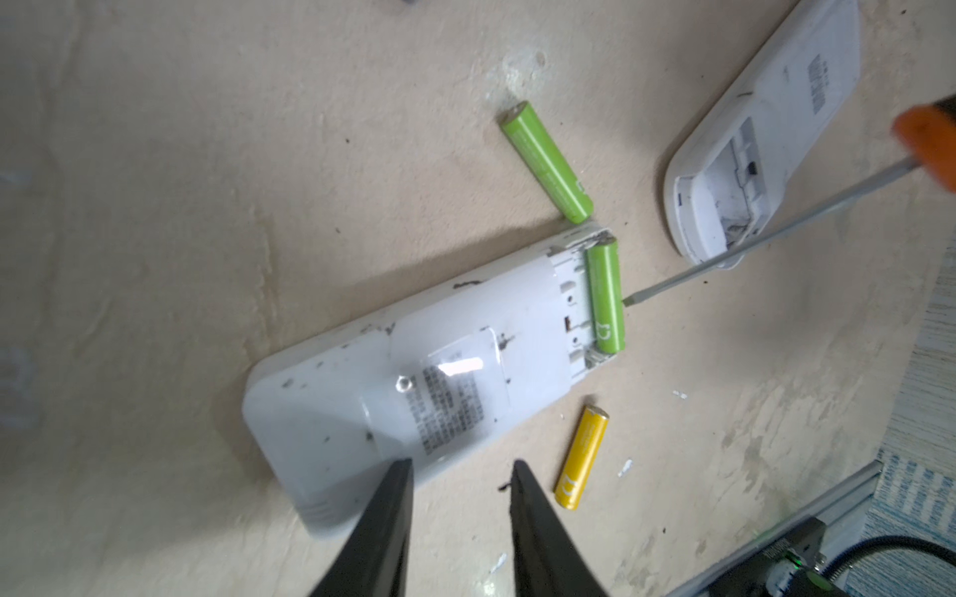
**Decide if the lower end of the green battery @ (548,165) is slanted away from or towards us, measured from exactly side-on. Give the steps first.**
Ends: lower (584,220); upper (510,108)
Axis, upper to lower (right, down, forward): (0.63, 0.57, 0.54)
Result: Away from us

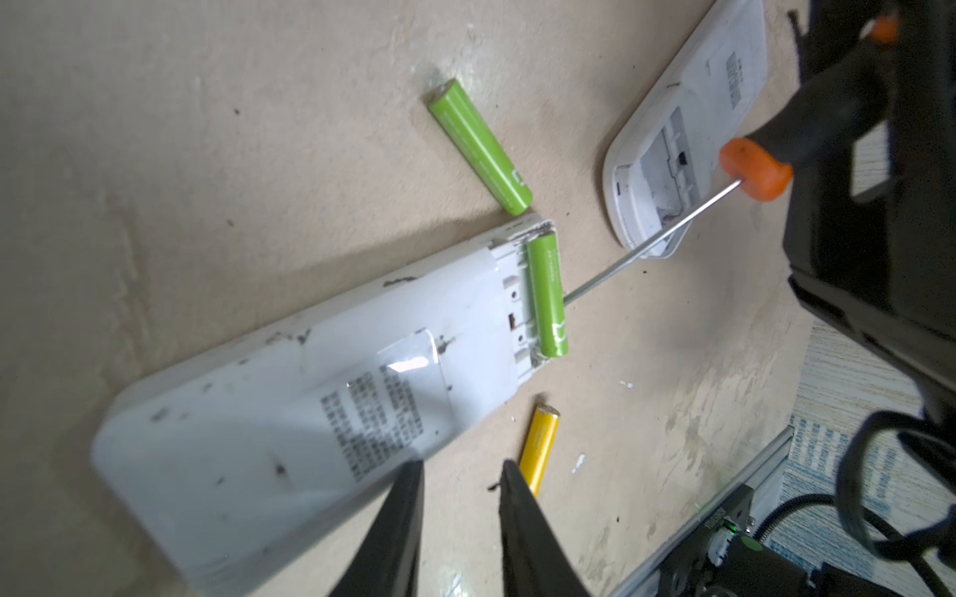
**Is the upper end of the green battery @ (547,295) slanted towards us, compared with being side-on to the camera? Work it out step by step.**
Ends: upper (539,233); lower (555,357)
Axis, lower to upper (right, down, forward): (-0.18, -0.94, -0.30)
Result: Yes

